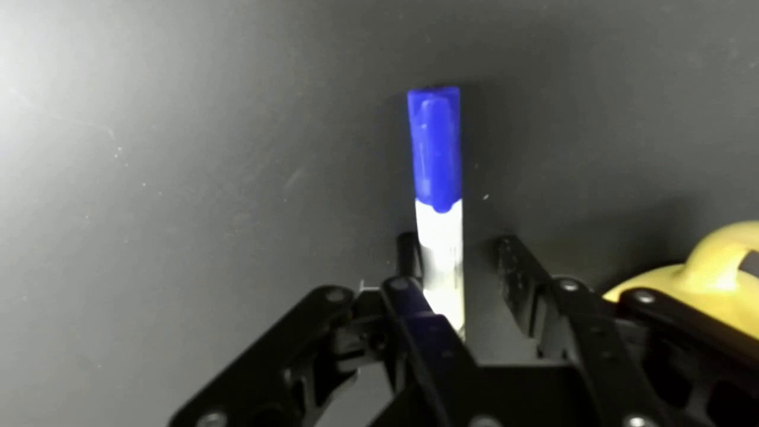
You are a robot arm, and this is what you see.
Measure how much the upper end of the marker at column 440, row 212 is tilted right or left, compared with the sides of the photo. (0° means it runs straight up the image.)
left by 4 deg

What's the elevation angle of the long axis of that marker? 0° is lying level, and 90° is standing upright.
1 deg

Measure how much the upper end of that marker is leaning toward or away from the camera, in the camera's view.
toward by 29 deg

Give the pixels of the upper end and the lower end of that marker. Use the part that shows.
column 431, row 88 and column 449, row 336

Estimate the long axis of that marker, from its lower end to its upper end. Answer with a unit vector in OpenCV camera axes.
x=-0.13, y=-0.89, z=-0.44

